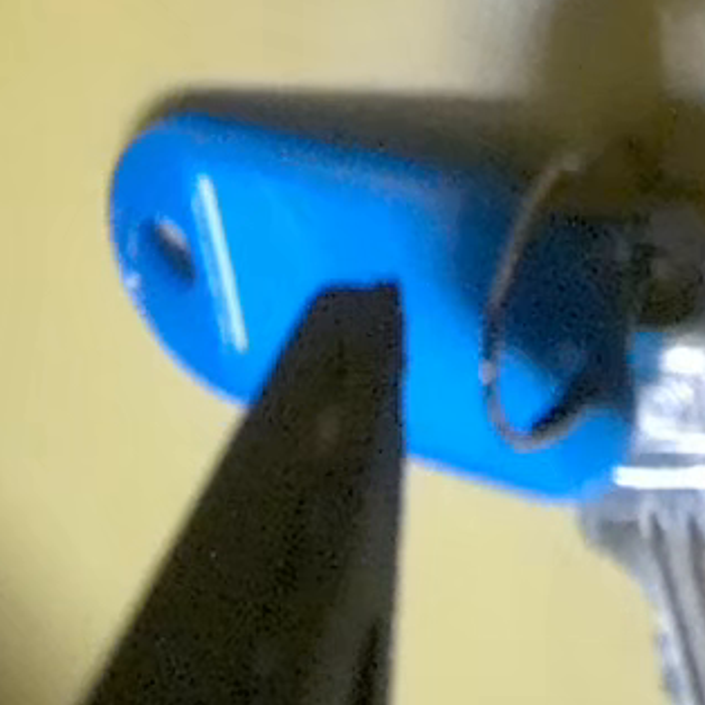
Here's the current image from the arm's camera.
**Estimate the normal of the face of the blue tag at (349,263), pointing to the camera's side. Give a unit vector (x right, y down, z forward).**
x=-0.57, y=0.50, z=-0.65

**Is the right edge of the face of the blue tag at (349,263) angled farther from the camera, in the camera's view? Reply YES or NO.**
NO

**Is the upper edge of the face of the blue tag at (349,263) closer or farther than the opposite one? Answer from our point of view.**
closer

